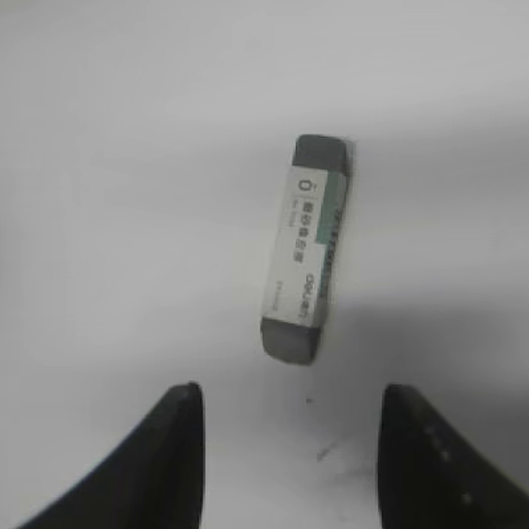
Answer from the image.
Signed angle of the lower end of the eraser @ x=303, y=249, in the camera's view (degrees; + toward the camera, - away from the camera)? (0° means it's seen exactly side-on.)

4

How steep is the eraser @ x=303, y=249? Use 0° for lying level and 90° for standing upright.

0°

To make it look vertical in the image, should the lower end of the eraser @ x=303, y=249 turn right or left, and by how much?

Turn it right by 11°

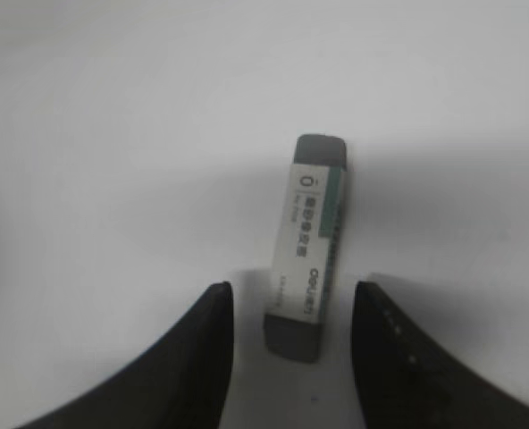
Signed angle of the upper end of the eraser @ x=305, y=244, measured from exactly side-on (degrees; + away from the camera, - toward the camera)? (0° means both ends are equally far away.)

6

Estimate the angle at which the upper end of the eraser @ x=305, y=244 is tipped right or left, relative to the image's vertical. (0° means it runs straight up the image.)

Right by 8°

